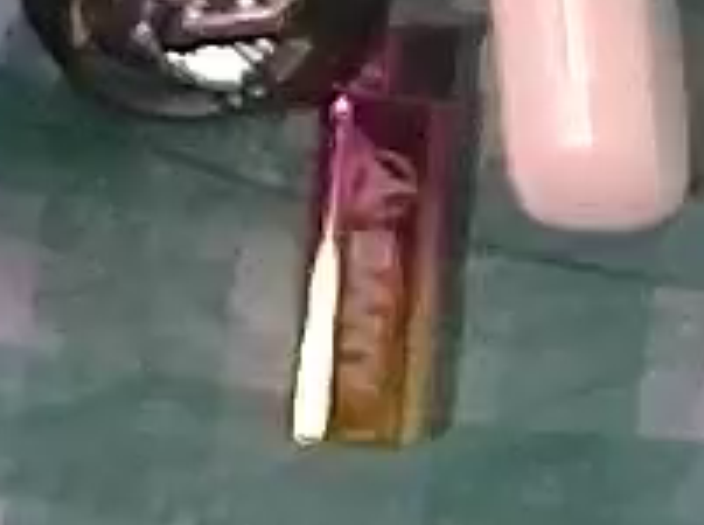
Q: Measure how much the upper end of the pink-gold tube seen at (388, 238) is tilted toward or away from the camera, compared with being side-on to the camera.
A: Toward the camera by 5 degrees
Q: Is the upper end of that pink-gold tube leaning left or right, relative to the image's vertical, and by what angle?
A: Right by 6 degrees
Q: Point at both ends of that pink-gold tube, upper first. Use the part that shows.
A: (410, 26) and (367, 448)
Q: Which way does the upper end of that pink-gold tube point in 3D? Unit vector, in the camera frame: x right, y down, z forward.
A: [0.10, -0.99, -0.10]
